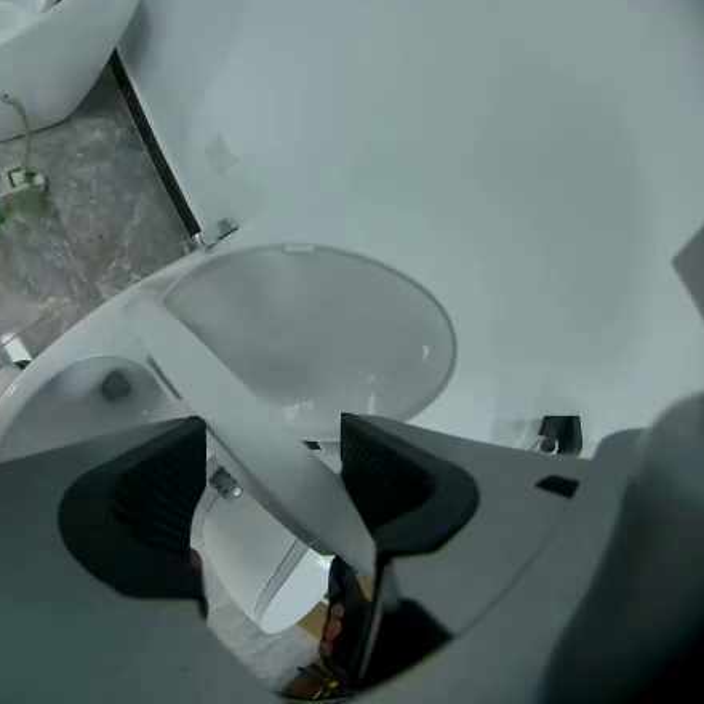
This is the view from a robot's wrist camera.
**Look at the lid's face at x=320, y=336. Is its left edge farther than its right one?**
yep

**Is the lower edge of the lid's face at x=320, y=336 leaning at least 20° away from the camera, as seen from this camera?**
yep

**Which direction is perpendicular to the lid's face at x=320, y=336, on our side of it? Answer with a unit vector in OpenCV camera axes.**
[-0.16, 0.64, -0.75]

